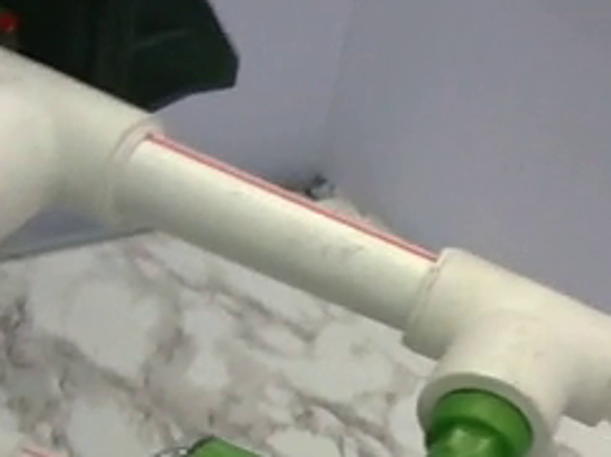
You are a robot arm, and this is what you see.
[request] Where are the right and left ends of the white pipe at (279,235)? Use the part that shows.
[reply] (417,298) and (124,165)
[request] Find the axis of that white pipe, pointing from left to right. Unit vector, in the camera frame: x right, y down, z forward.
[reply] x=0.88, y=0.41, z=-0.25
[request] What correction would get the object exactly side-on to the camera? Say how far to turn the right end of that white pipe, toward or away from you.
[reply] Turn it 16 degrees away from me.
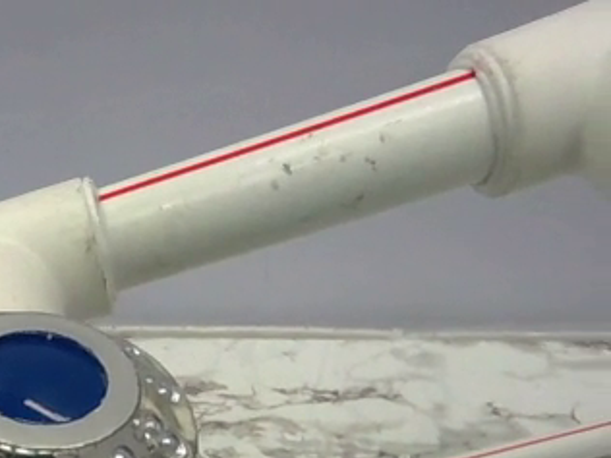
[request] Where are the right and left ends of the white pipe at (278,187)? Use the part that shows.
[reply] (490,116) and (103,245)
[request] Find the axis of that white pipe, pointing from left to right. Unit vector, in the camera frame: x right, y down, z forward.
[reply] x=0.93, y=-0.26, z=0.26
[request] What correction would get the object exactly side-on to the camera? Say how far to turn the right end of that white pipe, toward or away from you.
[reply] Turn it 15 degrees toward me.
